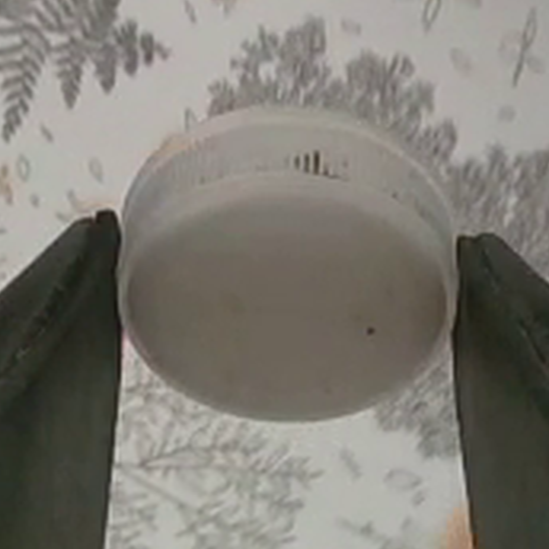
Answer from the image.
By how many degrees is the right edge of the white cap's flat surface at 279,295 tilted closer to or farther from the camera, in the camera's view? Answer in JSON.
{"direction": "closer", "degrees": 2}
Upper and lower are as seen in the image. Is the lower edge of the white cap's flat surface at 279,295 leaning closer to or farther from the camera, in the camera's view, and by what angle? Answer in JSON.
{"direction": "farther", "degrees": 35}
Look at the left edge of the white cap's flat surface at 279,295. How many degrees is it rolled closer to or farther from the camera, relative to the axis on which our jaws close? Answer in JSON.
{"direction": "farther", "degrees": 1}
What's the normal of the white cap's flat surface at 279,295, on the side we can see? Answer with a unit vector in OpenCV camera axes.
x=-0.04, y=0.56, z=-0.82
